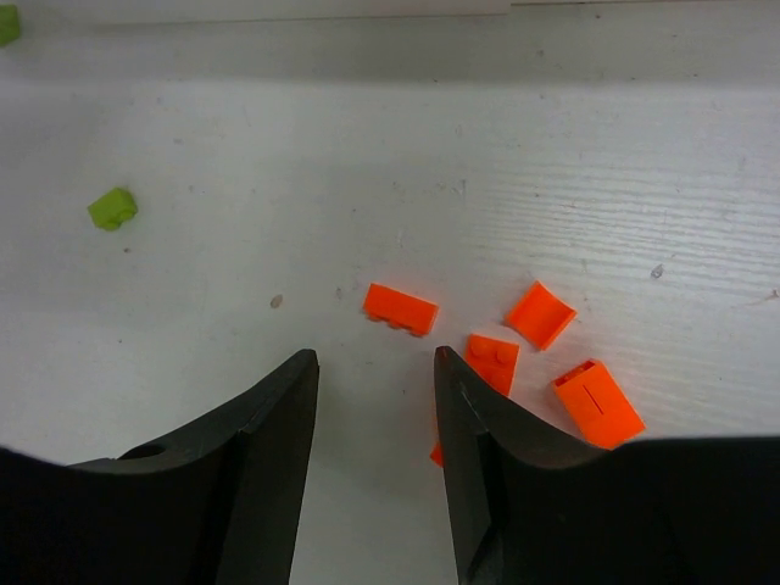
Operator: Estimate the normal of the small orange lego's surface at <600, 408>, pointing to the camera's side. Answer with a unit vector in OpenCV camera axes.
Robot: (-0.22, -0.06, -0.97)
